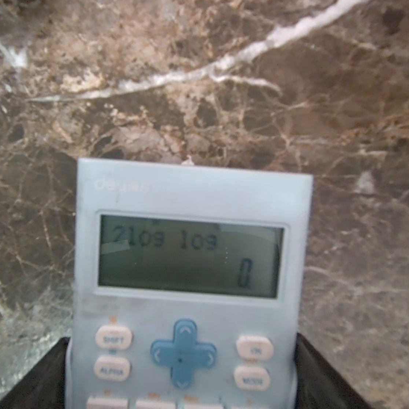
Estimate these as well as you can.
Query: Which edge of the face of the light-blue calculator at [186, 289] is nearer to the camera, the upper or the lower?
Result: upper
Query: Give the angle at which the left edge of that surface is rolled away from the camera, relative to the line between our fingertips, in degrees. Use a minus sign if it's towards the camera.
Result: 2
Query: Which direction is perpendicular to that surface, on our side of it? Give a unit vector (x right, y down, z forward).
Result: (0.09, 0.10, -0.99)
